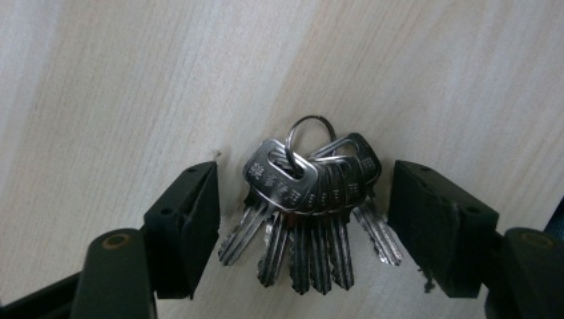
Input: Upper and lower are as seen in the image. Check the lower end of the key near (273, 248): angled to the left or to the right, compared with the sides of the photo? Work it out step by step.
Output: Ends: lower (265, 286); upper (281, 212)
Result: Left
